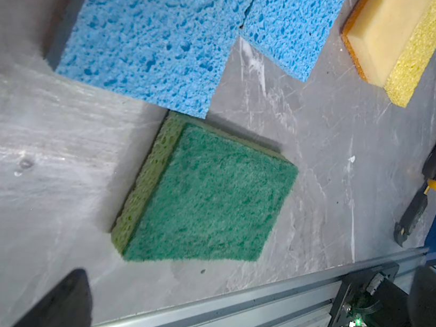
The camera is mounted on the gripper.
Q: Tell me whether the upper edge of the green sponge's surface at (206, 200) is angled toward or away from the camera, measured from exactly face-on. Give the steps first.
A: Normal (right, down, forward): x=0.63, y=0.43, z=-0.65
Result: Toward.
